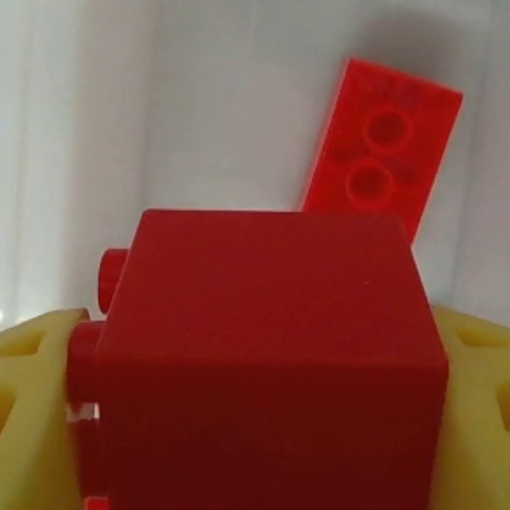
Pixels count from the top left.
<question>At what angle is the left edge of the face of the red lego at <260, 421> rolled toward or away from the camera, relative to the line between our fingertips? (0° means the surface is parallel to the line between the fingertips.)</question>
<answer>2 degrees away</answer>
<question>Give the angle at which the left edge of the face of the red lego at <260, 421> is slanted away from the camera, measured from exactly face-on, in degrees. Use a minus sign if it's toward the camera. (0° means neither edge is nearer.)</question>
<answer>1</answer>
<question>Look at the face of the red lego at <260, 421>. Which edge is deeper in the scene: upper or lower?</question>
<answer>Lower</answer>
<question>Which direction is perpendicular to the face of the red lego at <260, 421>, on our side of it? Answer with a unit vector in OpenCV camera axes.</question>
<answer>[-0.02, 0.46, -0.89]</answer>
